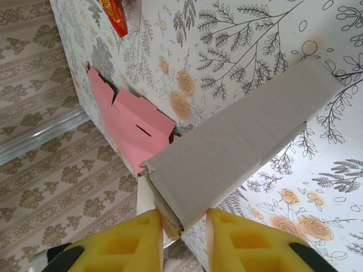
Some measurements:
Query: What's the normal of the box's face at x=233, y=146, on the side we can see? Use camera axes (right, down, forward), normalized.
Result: (0.20, -0.43, -0.88)
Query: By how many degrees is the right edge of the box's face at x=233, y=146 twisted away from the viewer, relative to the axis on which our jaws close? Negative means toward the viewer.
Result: 13
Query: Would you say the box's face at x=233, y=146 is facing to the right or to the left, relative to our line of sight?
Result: to the right
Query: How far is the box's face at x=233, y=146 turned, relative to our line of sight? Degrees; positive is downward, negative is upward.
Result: -25
